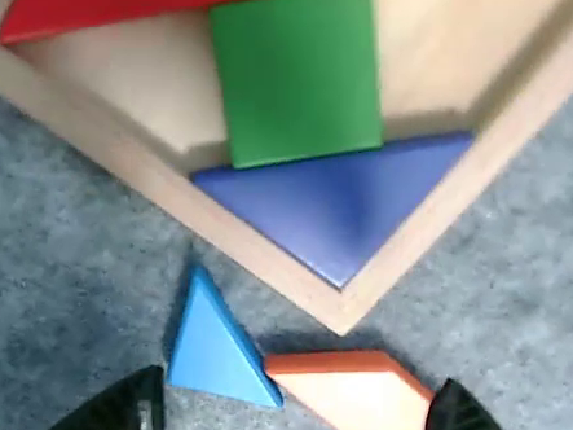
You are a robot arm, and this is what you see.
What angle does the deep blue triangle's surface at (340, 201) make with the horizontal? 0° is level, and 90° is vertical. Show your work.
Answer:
Normal (right, down, forward): x=0.10, y=0.31, z=-0.94
Up: x=0.11, y=0.29, z=-0.95
Result: 1°
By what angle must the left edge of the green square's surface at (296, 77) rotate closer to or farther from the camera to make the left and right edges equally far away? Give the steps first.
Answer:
Normal (right, down, forward): x=0.09, y=0.28, z=-0.96
Result: turn it 6° farther from the camera
